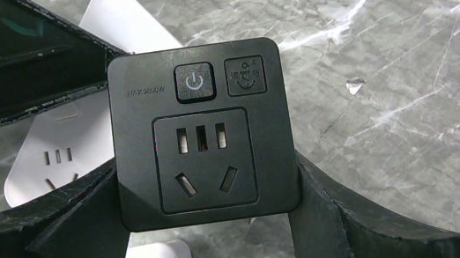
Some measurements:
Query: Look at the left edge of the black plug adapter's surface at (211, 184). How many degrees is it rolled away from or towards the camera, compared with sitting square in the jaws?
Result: Towards by 1 degree
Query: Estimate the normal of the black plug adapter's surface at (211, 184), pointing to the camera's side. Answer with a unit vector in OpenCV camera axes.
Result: [0.03, -0.06, -1.00]
